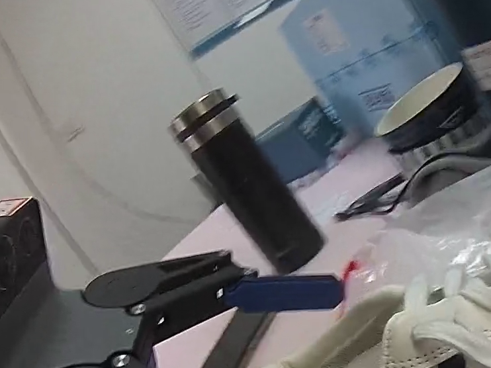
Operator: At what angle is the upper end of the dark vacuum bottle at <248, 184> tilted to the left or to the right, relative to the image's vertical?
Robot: To the left by 36 deg.
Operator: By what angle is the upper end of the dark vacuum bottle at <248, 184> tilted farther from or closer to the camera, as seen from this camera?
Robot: Closer to the camera by 6 deg.
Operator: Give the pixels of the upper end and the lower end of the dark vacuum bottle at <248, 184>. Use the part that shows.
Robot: <191, 105> and <307, 262>
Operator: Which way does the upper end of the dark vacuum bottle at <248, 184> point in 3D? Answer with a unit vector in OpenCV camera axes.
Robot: (-0.60, -0.79, -0.09)
